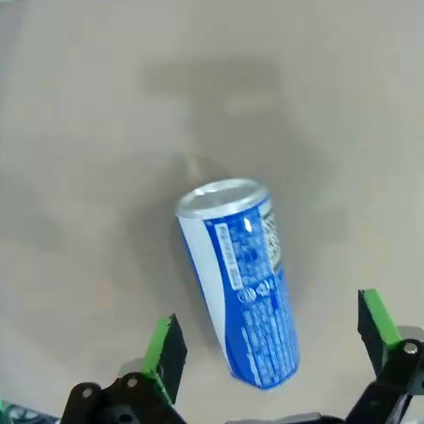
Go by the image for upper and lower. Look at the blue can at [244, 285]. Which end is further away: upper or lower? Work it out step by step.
Ends: upper [221, 180]; lower [269, 389]
Axis, lower to upper (right, down, forward): [-0.22, -0.93, -0.30]
Result: lower
